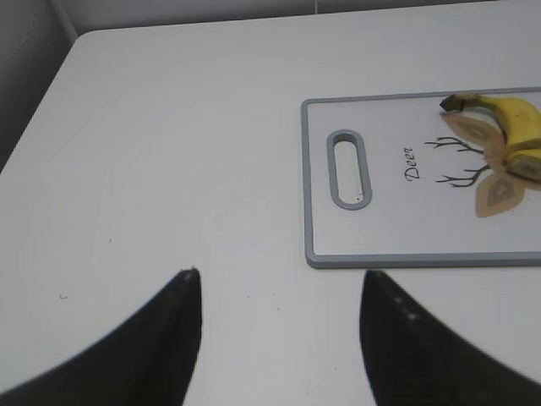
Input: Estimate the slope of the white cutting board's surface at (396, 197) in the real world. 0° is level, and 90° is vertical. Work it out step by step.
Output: Normal (right, down, forward): (-0.09, -0.60, -0.79)
Up: (-0.10, -0.60, -0.79)
Result: 0 deg.
